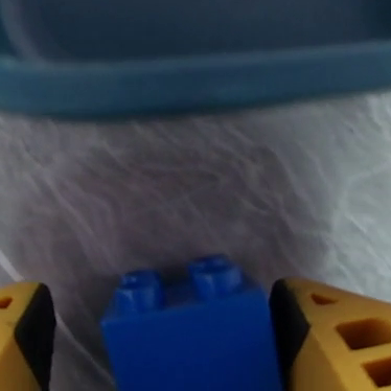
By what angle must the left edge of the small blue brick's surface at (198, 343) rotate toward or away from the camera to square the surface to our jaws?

turn it away from the camera by 2°

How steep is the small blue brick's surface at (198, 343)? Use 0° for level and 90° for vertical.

3°

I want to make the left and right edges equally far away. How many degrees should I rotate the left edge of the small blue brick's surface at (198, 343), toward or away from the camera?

turn it away from the camera by 7°

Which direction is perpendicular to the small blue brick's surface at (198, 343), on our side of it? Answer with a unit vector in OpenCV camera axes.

[0.11, -0.03, -0.99]

